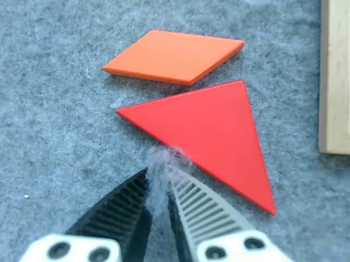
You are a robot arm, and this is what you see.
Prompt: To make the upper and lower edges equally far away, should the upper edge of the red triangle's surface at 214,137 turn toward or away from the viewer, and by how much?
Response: Turn it 2 deg toward the viewer.

